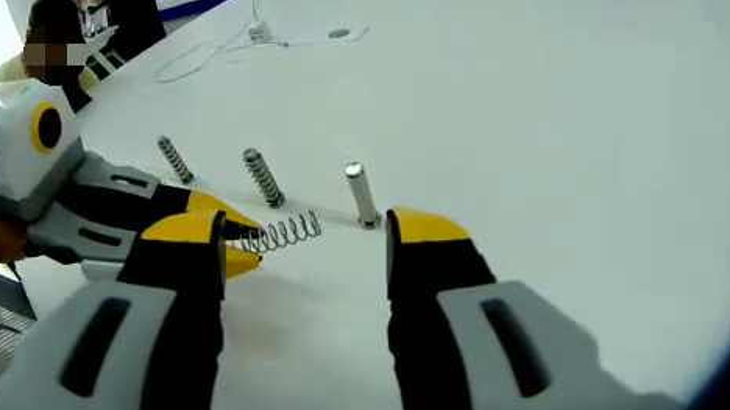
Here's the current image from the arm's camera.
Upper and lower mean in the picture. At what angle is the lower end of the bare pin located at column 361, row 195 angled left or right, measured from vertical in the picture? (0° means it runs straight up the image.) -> right by 16°
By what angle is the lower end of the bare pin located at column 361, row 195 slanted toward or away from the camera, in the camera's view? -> away by 49°
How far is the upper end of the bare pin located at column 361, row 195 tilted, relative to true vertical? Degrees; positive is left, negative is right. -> 0
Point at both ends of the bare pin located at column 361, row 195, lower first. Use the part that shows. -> column 371, row 228 and column 352, row 161
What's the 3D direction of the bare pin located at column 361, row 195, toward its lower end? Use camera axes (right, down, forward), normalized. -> x=0.18, y=0.62, z=0.76
